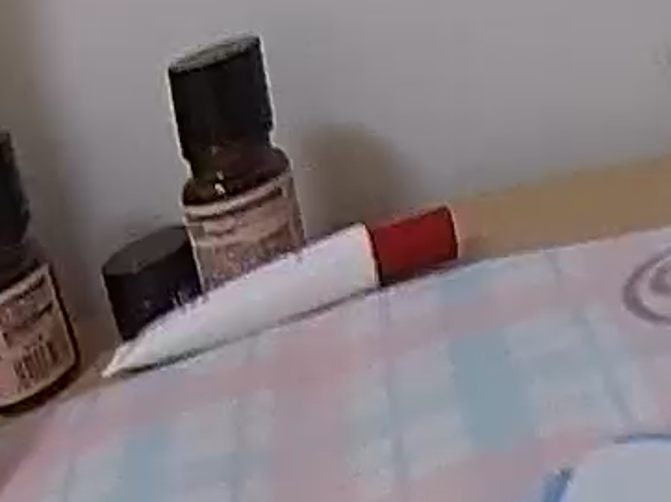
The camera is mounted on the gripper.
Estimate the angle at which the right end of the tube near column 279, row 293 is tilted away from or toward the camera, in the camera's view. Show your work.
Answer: Ends: right column 457, row 227; left column 107, row 371
Axis, left to right (right, down, forward): x=0.95, y=-0.30, z=0.00
Result: toward by 3°
